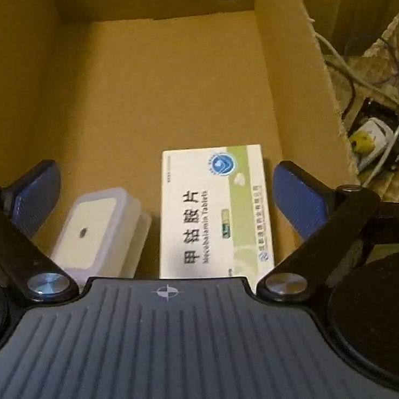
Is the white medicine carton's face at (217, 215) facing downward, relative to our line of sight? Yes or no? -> no
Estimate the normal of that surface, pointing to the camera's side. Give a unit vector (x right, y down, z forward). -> x=-0.04, y=-0.39, z=-0.92
